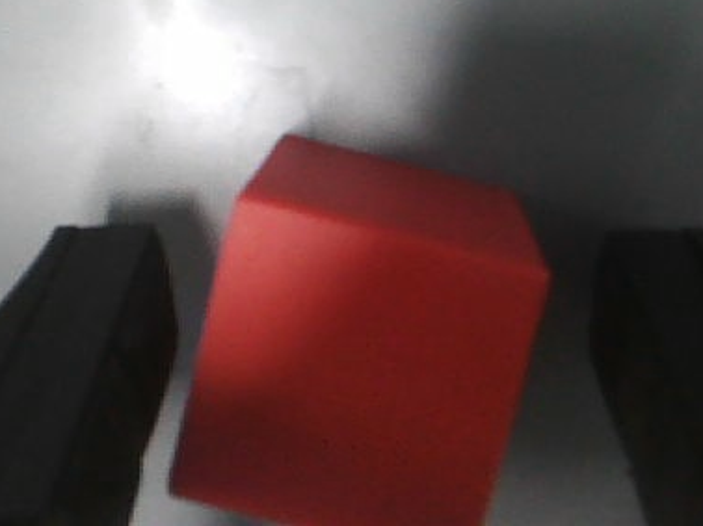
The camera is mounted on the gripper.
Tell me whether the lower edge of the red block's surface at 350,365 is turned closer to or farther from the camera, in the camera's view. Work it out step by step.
Normal (right, down, forward): x=-0.10, y=0.26, z=-0.96
Result: farther from the camera

